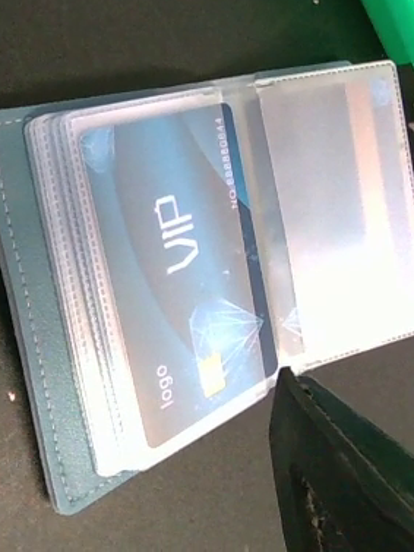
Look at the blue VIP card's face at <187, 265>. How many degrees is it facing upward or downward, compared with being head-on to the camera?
down by 5 degrees
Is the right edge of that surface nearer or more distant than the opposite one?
more distant
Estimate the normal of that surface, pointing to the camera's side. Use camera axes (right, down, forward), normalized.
x=0.68, y=0.07, z=-0.73
